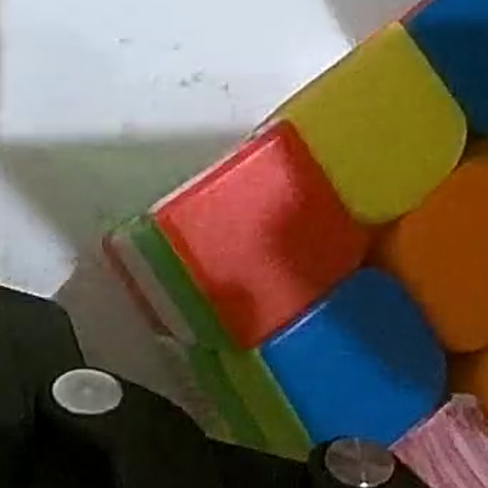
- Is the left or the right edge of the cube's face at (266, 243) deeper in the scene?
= right
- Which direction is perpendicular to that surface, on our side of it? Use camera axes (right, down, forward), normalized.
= x=0.27, y=-0.10, z=-0.96
